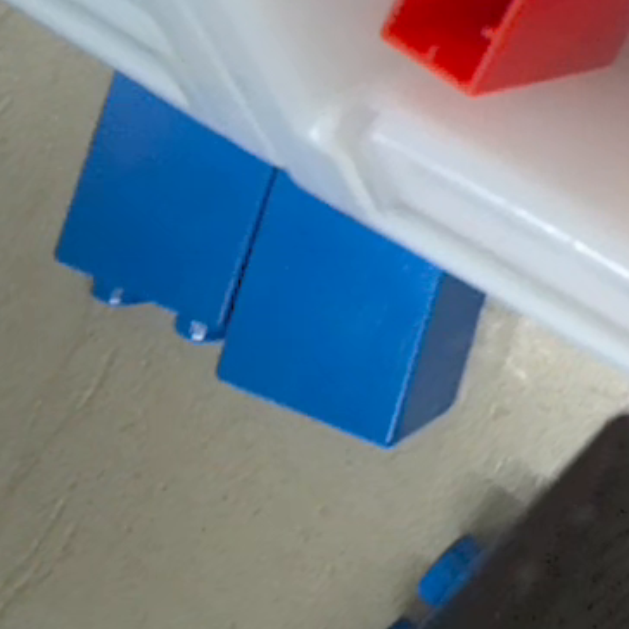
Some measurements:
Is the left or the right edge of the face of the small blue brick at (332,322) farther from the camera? left
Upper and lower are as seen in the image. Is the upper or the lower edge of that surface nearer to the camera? upper
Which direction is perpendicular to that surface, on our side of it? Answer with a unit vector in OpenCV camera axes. [-0.58, 0.20, -0.79]
